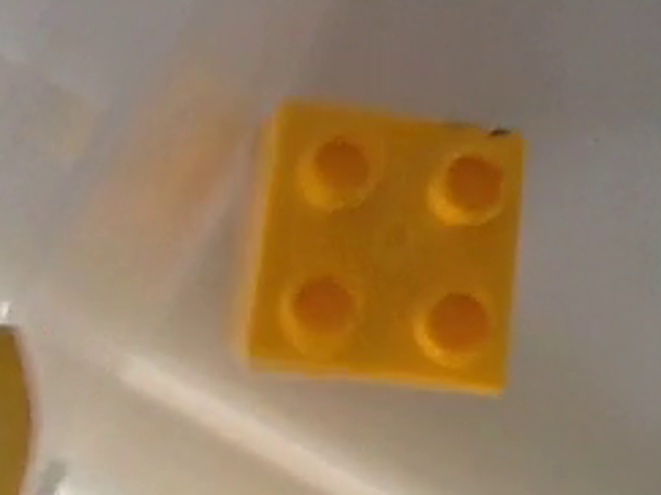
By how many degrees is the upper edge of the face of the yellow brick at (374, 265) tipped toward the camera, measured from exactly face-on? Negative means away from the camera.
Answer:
-1
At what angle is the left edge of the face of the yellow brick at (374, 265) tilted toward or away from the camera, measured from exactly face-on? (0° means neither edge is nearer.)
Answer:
toward by 3 degrees
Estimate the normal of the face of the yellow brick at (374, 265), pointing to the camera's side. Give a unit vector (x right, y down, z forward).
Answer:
[0.02, -0.03, -1.00]
